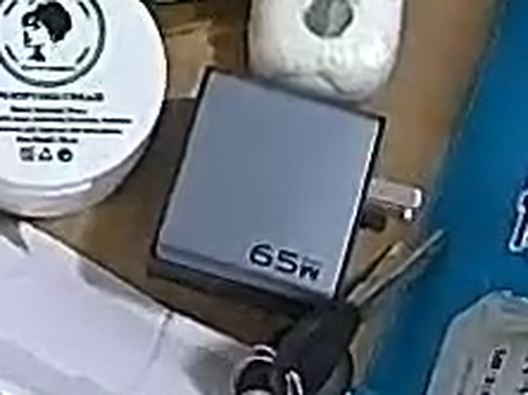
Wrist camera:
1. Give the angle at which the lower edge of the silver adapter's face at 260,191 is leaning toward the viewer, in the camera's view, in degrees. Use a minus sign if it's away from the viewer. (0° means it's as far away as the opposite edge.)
15
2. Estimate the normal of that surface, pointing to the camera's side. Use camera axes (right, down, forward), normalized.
(0.11, -0.25, -0.96)
